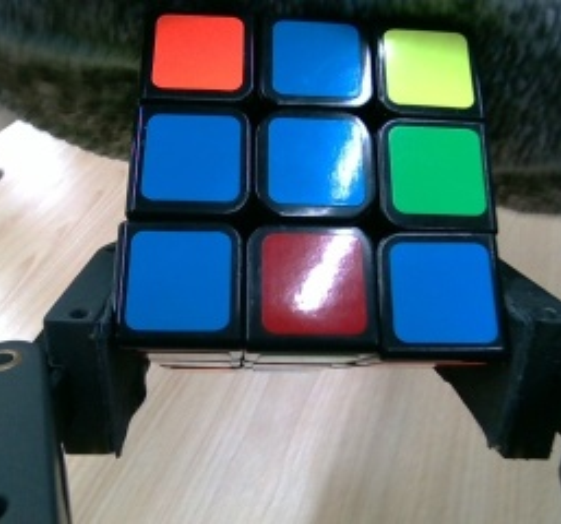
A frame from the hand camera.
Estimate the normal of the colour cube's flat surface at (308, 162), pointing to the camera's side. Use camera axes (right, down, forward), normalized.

x=0.10, y=-0.19, z=-0.98

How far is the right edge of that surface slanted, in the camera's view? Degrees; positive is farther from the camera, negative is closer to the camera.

10

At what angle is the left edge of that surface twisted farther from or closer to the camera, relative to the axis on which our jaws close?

Closer by 1°

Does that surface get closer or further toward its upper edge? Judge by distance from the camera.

Further

